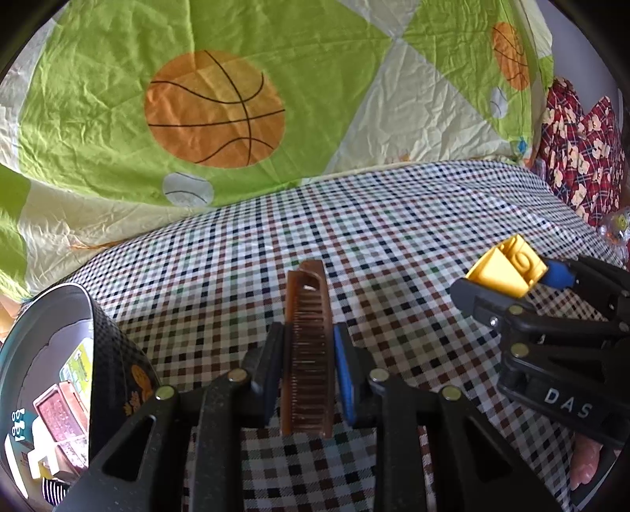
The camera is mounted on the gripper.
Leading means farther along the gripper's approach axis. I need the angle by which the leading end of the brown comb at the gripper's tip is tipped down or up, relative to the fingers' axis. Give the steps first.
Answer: Ends: upper <307, 260>; lower <308, 437>
Axis, lower to upper (right, down, forward): (-0.02, -0.80, 0.60)
Fingers: (-0.04, -0.21, 0.98)
Result: 41 degrees up
